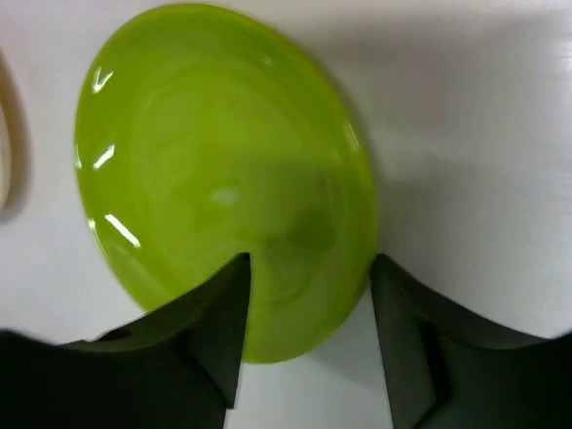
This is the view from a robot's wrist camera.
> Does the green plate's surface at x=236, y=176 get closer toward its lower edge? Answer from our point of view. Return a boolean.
False
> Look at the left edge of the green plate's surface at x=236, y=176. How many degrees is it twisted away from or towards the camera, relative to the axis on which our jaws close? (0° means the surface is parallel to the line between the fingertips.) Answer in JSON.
{"direction": "away", "degrees": 25}
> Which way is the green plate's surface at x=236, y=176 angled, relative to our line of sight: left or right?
Left.
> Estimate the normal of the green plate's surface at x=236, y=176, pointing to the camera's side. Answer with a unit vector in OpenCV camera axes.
(-0.48, 0.30, -0.83)
